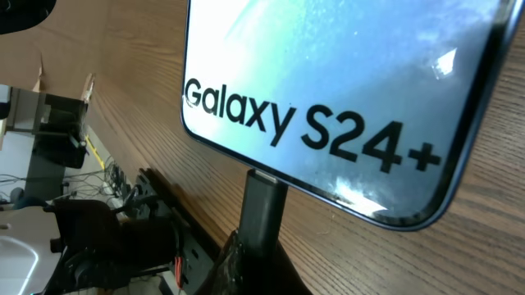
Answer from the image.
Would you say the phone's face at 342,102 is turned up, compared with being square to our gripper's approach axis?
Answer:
yep
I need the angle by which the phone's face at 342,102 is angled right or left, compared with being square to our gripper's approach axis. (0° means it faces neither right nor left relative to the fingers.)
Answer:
left by 42 deg
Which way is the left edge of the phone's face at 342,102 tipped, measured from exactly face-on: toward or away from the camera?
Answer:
away
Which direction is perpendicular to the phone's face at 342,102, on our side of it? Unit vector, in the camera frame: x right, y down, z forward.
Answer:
x=-0.64, y=0.08, z=-0.76
